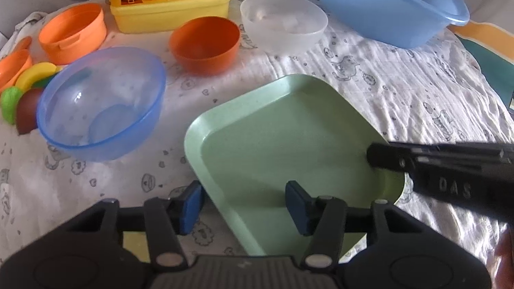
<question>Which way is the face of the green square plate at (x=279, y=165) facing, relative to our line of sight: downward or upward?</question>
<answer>up</answer>
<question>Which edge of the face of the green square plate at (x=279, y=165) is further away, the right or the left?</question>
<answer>the right edge</answer>
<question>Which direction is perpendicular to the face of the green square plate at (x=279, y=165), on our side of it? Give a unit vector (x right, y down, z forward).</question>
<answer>[0.09, -0.51, -0.86]</answer>
